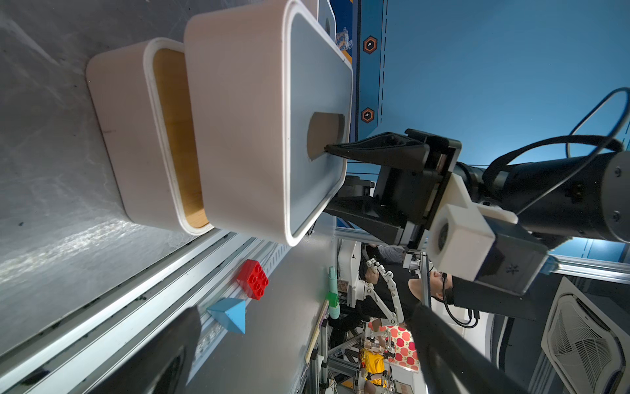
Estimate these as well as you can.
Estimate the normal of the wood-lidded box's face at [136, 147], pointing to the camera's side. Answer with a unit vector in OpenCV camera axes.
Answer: (-0.34, 0.31, -0.89)
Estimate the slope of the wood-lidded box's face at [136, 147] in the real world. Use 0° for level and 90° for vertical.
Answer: 90 degrees
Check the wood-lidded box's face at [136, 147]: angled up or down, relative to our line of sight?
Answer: down
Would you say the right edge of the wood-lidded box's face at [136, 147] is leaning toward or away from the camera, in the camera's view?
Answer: toward the camera
